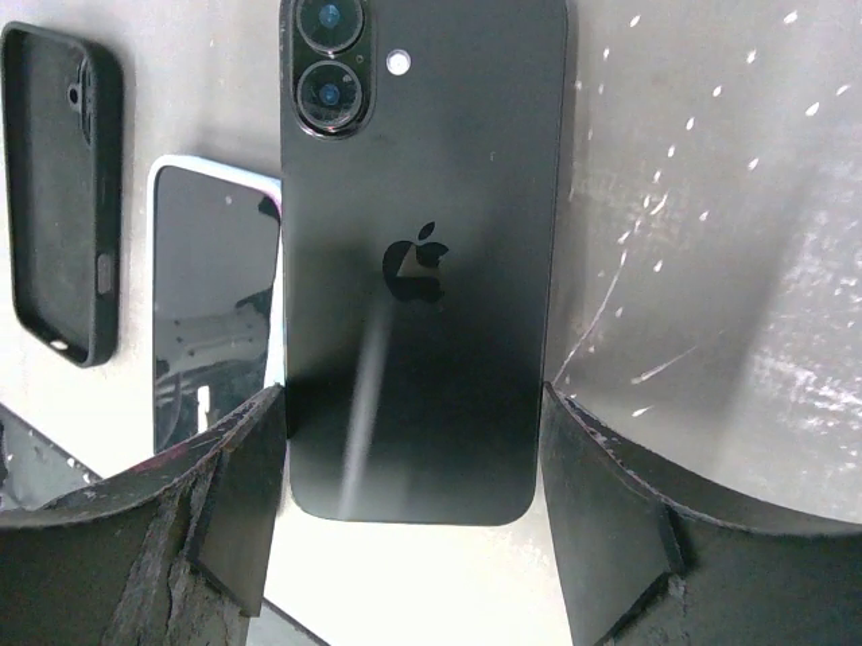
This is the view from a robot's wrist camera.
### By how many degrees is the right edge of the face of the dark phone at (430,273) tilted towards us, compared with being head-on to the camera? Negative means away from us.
2

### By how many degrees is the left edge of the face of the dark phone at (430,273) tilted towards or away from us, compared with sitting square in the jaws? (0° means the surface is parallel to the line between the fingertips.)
Away by 3°.

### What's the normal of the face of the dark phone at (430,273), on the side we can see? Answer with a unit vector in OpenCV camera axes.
x=-0.04, y=0.21, z=-0.98

